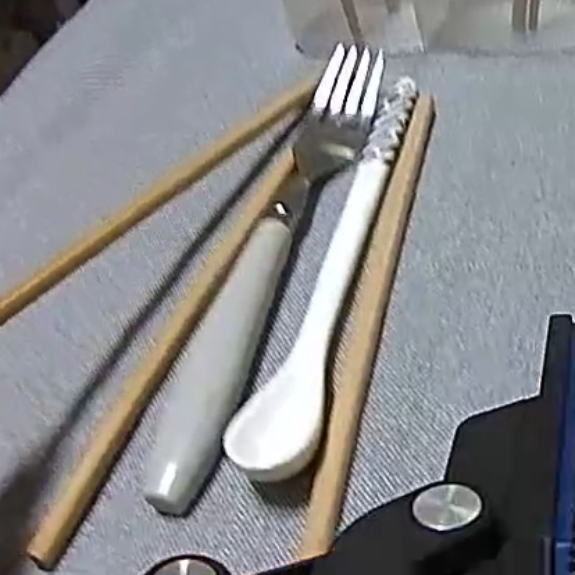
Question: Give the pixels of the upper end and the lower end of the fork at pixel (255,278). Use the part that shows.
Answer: (371,51) and (154,509)

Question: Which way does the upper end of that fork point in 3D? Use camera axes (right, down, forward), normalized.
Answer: x=0.30, y=-0.67, z=0.67

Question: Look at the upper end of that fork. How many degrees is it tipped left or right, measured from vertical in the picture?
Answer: right by 25°

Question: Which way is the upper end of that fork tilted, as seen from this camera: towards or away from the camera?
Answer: away

